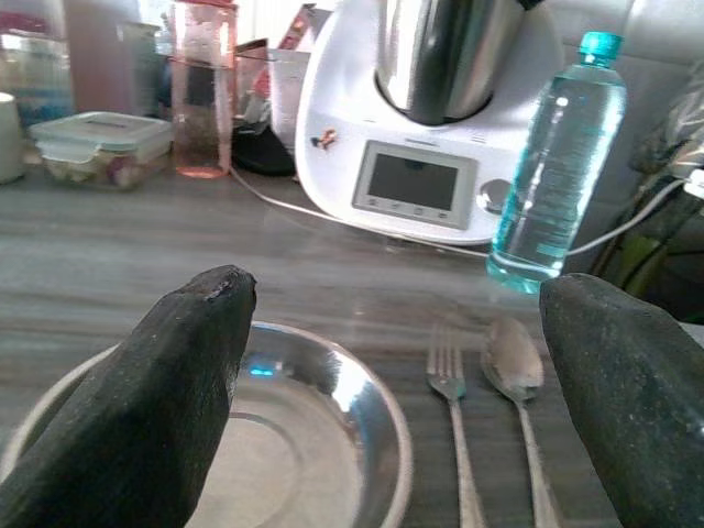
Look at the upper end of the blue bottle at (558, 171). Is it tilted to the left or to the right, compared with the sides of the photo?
To the right.

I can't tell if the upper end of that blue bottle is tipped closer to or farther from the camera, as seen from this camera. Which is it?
Closer to the camera.

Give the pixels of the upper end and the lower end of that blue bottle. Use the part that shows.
(606, 33) and (518, 290)

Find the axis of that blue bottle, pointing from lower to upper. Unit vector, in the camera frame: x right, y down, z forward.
x=0.13, y=-0.89, z=-0.45

